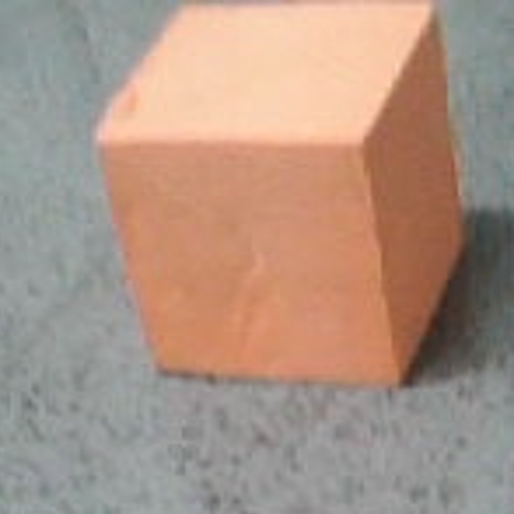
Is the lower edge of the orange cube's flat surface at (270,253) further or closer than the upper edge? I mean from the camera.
further

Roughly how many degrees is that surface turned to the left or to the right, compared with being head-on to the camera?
to the left by 22°

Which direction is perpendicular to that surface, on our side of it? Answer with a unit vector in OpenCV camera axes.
(-0.32, 0.55, -0.77)

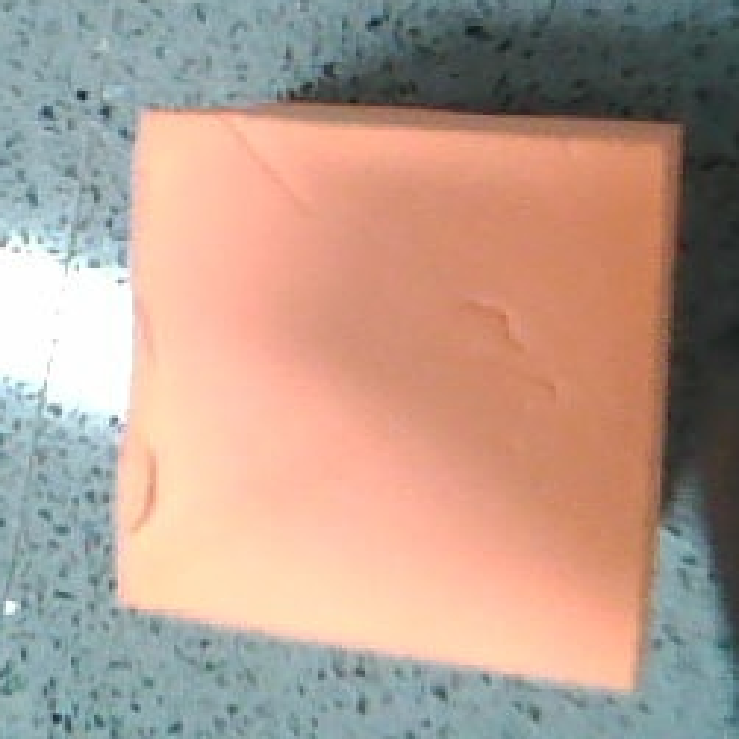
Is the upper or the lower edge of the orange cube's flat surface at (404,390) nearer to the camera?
the upper edge

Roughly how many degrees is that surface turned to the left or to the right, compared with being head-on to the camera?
to the left by 13°

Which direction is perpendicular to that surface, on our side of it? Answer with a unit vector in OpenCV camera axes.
(-0.24, 0.20, -0.95)

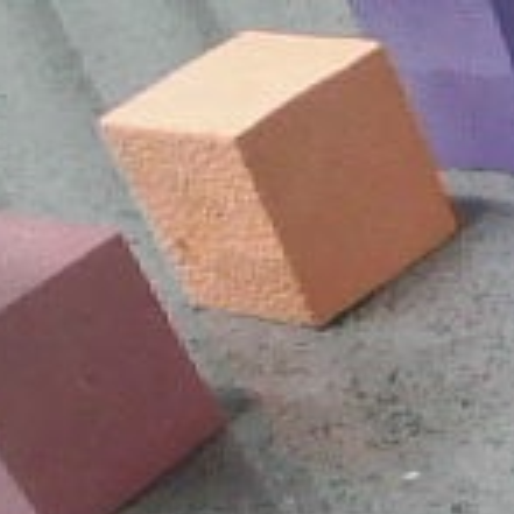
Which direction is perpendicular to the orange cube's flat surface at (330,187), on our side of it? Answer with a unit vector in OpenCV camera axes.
(0.60, 0.11, -0.79)

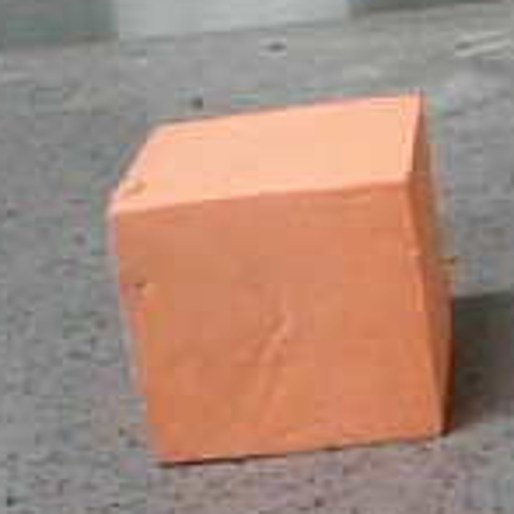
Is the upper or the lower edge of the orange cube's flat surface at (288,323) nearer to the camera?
the upper edge

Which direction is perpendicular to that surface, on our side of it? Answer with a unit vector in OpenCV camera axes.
(-0.12, 0.37, -0.92)

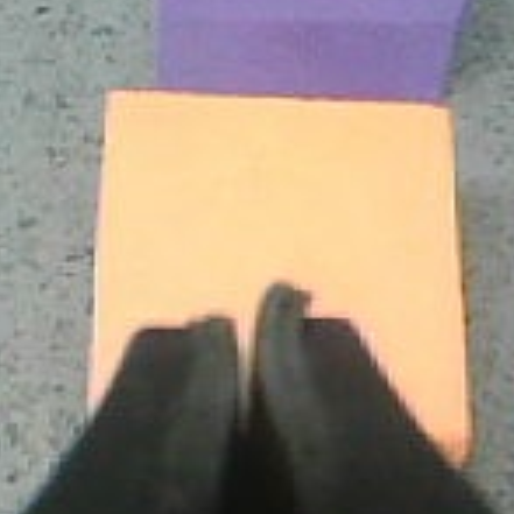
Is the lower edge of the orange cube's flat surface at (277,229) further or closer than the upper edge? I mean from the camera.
closer

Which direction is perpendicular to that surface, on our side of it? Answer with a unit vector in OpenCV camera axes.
(0.03, -0.46, -0.89)

